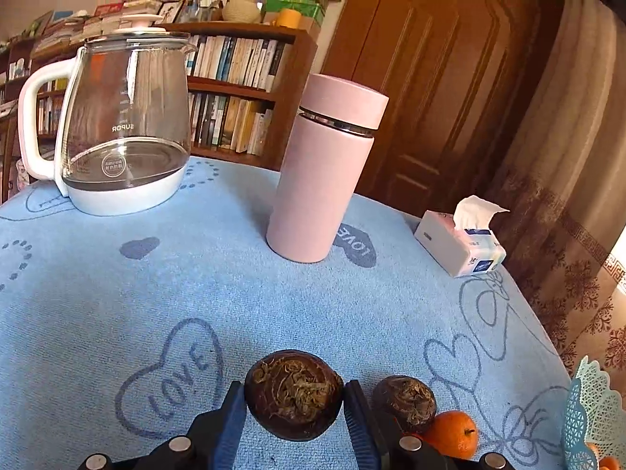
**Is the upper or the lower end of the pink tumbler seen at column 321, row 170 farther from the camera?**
Lower

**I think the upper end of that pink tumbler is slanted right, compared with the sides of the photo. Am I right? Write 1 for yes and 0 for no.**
1

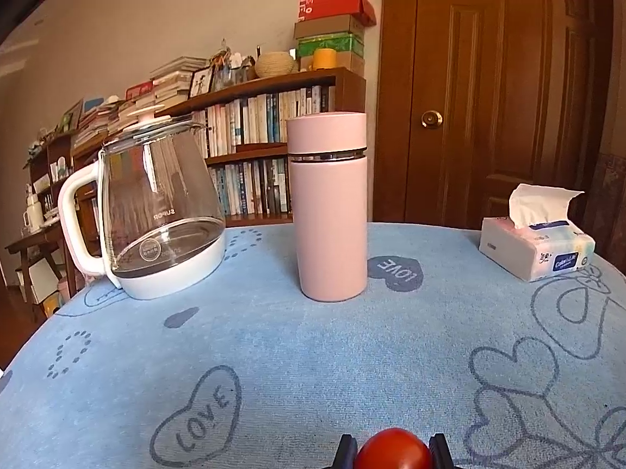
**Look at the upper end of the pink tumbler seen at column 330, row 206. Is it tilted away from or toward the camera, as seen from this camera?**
Toward

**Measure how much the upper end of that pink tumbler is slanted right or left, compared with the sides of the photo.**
3° left

